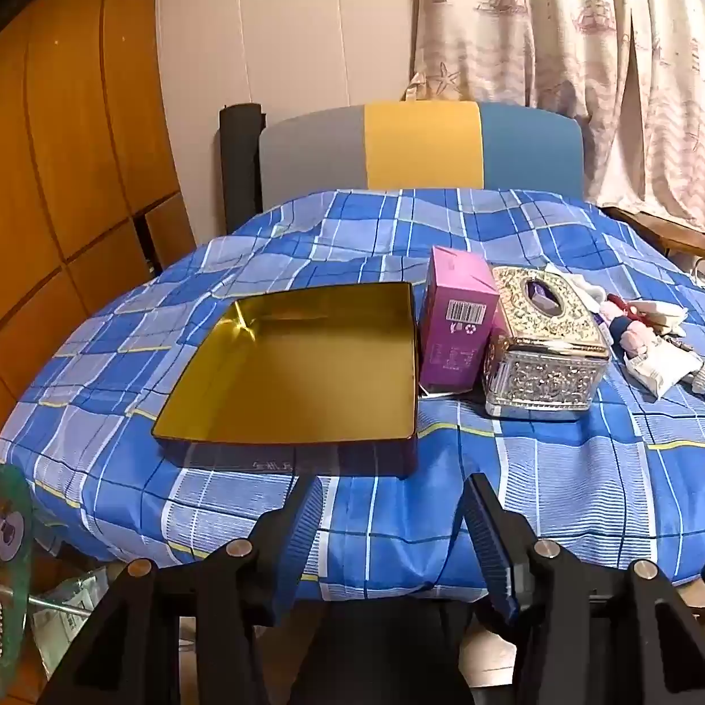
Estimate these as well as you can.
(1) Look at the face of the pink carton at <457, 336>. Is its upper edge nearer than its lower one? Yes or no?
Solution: yes
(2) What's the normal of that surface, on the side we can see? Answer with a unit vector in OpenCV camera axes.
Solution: [-0.16, 0.60, -0.78]
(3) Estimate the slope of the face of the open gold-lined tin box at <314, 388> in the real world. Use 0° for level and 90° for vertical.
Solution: 0°
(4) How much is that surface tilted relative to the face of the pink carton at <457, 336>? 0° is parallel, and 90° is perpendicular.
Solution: 88°
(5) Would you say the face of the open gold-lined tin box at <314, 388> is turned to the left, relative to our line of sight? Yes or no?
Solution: yes
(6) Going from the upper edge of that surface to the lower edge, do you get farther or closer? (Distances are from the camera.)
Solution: closer
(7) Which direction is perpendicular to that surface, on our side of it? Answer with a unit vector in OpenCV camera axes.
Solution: [-0.15, -0.78, -0.61]
